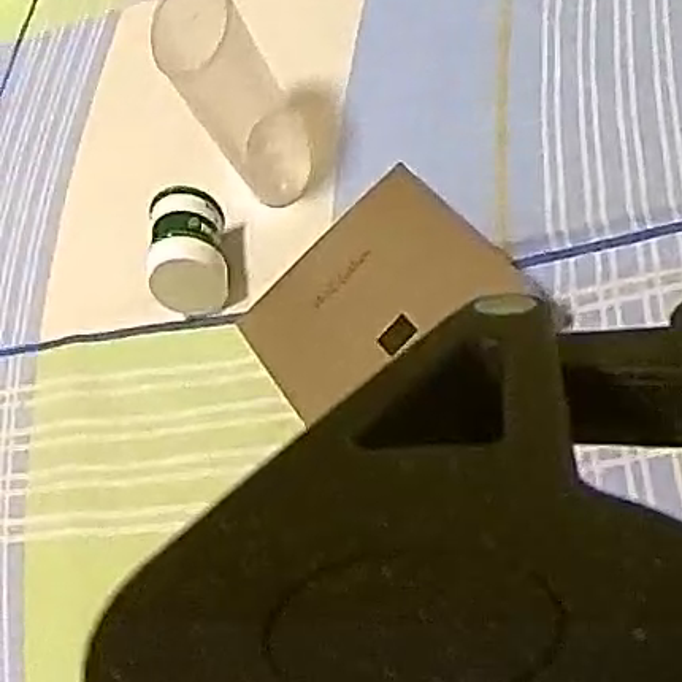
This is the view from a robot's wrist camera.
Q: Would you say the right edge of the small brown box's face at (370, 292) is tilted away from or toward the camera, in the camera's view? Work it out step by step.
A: Normal (right, down, forward): x=-0.54, y=-0.51, z=-0.67
Result: Toward
